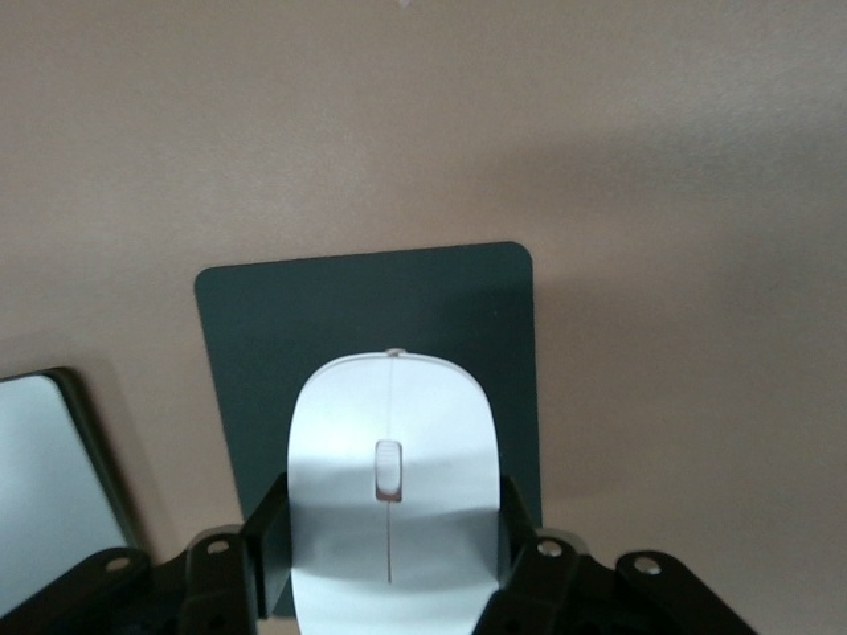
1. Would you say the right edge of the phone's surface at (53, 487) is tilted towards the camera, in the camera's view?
Yes.
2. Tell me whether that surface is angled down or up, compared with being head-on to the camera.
Down.
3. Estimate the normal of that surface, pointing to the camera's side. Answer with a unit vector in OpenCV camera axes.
(-0.09, 0.26, -0.96)
